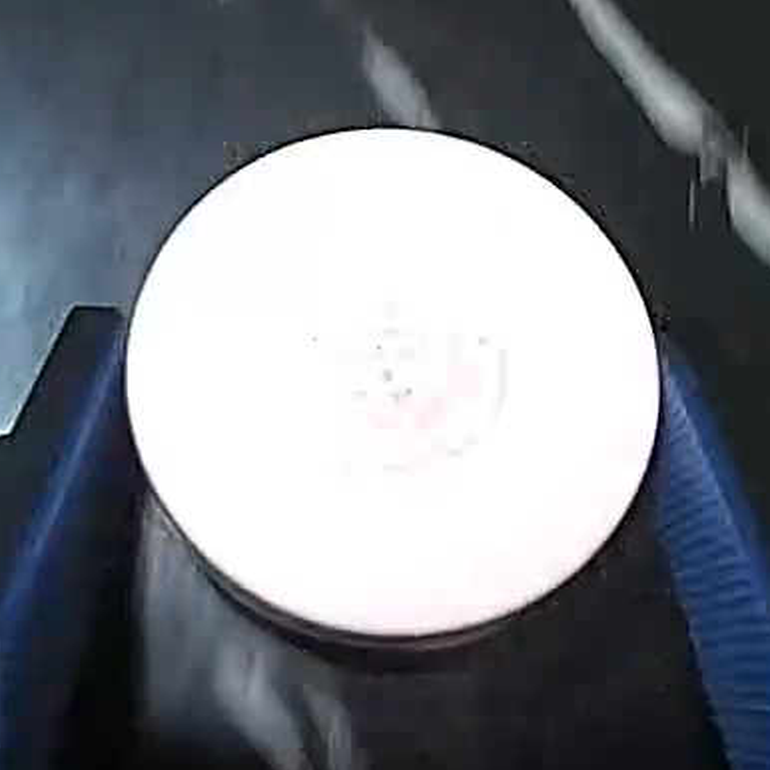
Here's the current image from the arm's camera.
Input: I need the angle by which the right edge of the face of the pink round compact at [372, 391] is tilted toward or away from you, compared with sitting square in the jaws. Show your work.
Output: Normal (right, down, forward): x=0.05, y=-0.30, z=-0.95
Line between the fingertips: x=1.00, y=0.00, z=0.02
Result: away from me by 2°
